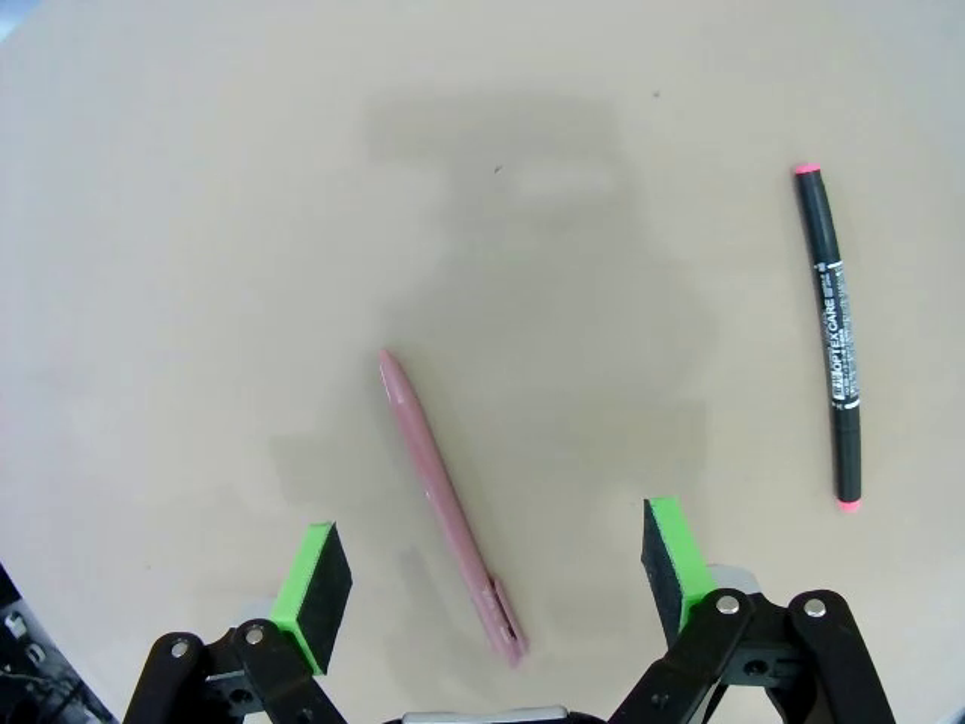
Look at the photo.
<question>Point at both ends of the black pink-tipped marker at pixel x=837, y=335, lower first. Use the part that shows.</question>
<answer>x=848, y=509 and x=804, y=165</answer>
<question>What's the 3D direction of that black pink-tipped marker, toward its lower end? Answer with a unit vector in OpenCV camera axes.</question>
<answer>[0.31, 0.92, 0.22]</answer>
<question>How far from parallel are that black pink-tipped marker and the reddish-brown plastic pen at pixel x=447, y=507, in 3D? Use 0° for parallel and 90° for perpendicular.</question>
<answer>1 degree.</answer>
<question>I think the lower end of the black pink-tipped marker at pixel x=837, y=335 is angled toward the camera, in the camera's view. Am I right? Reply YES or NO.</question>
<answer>NO</answer>
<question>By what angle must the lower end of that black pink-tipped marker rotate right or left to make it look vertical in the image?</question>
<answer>Turn it 7 degrees left.</answer>
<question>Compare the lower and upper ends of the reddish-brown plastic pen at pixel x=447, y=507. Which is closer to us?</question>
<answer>Upper.</answer>
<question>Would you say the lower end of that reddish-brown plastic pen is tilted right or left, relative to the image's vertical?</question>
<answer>Right.</answer>
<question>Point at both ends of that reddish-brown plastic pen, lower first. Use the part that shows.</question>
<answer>x=516, y=663 and x=384, y=349</answer>
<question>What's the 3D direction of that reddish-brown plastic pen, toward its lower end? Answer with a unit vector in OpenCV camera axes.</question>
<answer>[0.32, 0.92, 0.22]</answer>
